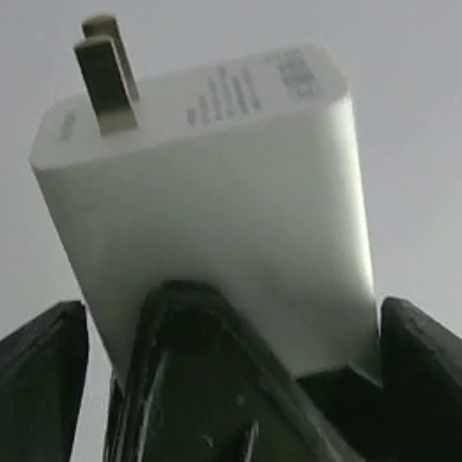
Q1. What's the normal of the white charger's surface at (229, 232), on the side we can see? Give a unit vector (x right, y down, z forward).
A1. (0.11, 0.56, -0.82)

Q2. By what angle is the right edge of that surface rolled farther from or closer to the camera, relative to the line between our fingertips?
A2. Farther by 7 degrees.

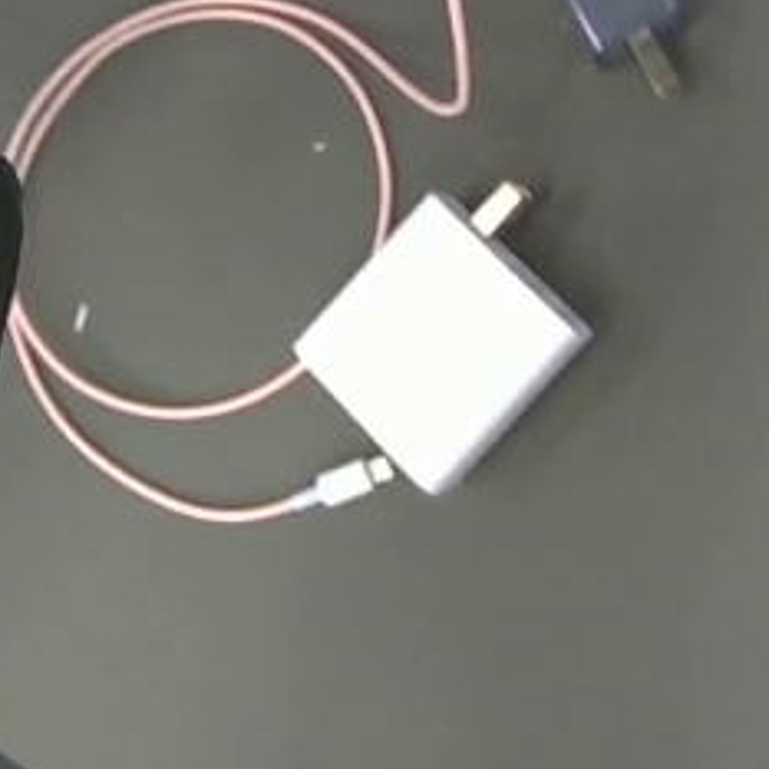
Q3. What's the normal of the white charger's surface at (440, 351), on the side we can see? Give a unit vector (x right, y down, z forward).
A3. (-0.29, 0.04, -0.96)

